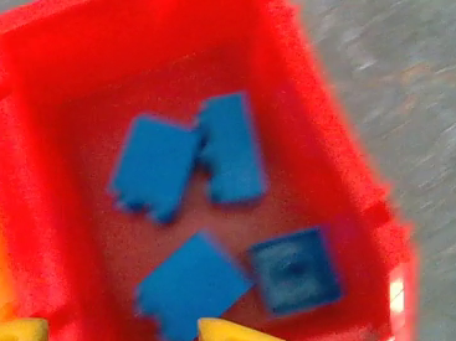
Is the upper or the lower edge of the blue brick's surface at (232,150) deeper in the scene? upper
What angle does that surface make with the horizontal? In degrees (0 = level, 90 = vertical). 2 degrees
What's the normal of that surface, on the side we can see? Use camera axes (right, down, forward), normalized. (-0.02, -0.22, -0.98)
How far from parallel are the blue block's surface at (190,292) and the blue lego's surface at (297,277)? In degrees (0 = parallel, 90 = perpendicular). 9 degrees
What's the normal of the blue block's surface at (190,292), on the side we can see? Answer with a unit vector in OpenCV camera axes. (0.04, -0.26, -0.96)
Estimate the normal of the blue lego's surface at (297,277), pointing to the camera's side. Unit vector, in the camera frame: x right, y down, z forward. (-0.11, -0.26, -0.96)
